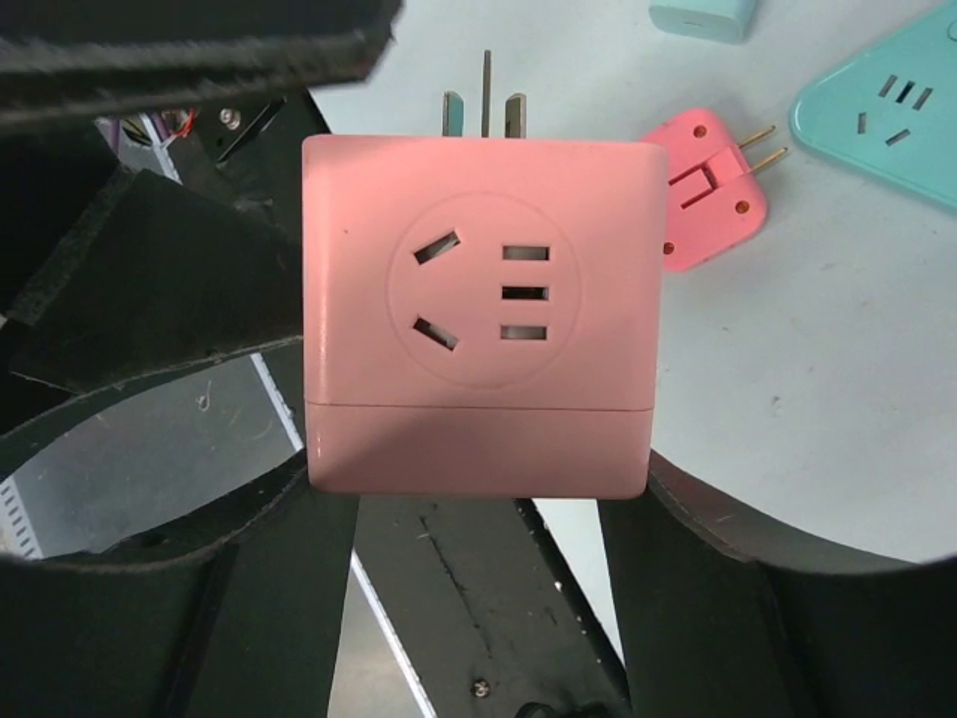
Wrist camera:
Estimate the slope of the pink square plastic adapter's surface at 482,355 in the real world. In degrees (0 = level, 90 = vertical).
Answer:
25°
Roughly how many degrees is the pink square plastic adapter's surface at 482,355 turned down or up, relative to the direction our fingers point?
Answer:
43° up
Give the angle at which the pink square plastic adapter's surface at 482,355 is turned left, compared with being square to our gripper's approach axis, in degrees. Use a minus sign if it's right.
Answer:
-1
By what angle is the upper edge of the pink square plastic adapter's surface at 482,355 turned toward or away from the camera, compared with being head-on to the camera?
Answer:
7° toward the camera
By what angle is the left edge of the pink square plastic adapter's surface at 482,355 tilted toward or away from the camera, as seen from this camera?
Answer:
0°
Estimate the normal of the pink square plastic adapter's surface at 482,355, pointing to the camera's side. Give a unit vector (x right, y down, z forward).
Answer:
(-0.01, 0.13, -0.99)
